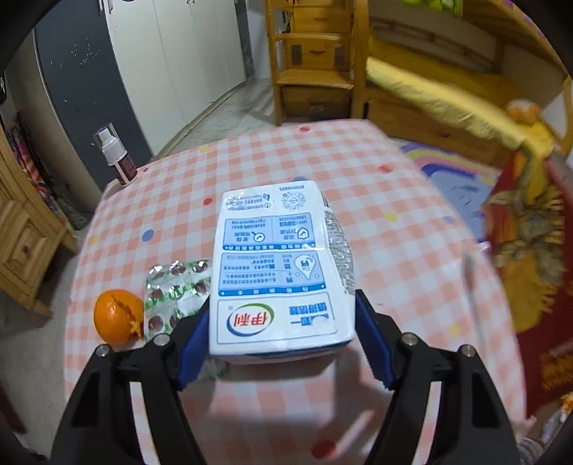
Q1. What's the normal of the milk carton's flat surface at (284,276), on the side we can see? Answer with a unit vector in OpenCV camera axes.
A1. (-0.03, -0.63, -0.77)

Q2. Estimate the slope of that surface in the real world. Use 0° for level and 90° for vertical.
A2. 2°.

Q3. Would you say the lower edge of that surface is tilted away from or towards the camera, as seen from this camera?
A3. Towards.

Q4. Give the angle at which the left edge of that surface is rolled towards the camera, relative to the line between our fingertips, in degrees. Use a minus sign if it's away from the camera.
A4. -3

